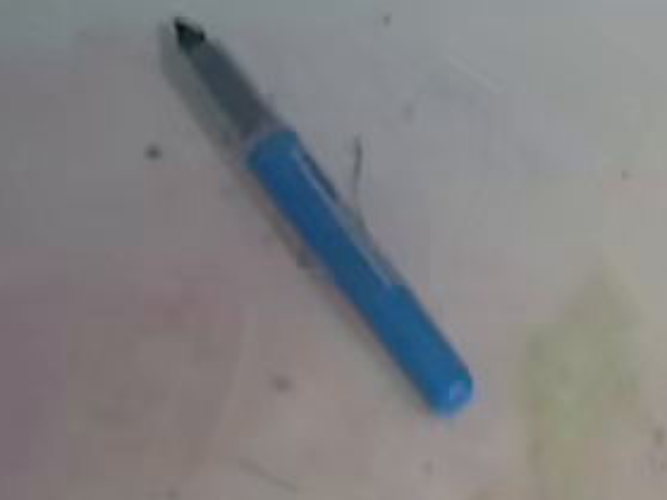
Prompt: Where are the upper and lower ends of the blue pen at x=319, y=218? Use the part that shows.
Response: x=173, y=23 and x=462, y=408

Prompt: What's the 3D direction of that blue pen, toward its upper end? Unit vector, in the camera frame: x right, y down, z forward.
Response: [-0.56, -0.72, 0.41]

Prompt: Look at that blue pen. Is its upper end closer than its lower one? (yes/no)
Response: no

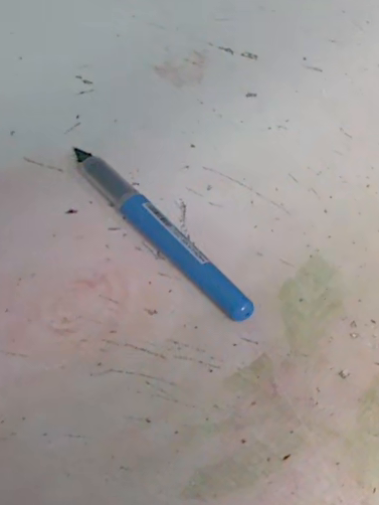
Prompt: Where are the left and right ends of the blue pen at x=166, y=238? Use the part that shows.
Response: x=74, y=149 and x=248, y=317

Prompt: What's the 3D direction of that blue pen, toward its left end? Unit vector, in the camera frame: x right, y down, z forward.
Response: [-0.57, -0.62, 0.54]

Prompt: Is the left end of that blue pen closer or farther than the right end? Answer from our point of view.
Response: farther

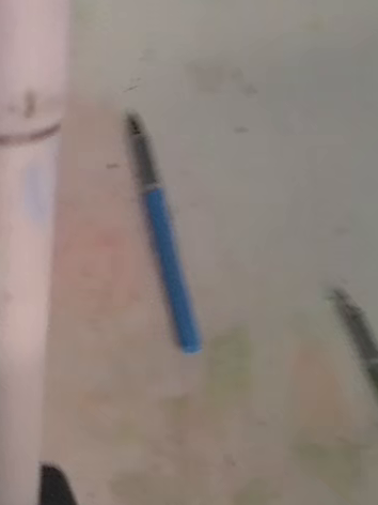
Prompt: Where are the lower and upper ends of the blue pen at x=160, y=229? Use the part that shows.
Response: x=192, y=353 and x=131, y=113

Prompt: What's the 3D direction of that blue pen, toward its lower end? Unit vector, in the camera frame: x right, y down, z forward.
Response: [0.25, 0.96, -0.12]

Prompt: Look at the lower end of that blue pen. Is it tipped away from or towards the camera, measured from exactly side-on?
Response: towards

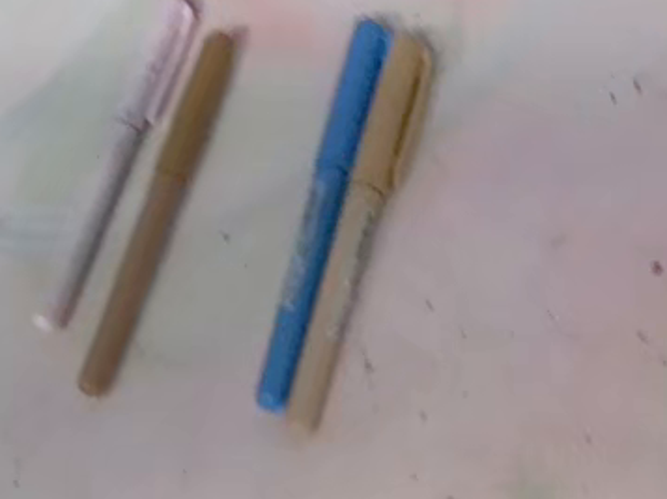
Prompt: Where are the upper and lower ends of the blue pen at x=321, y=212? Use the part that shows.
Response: x=374, y=18 and x=268, y=411

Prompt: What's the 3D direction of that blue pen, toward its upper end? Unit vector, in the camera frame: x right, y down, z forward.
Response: [0.26, -0.91, 0.34]

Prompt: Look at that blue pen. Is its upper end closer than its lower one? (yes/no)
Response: no

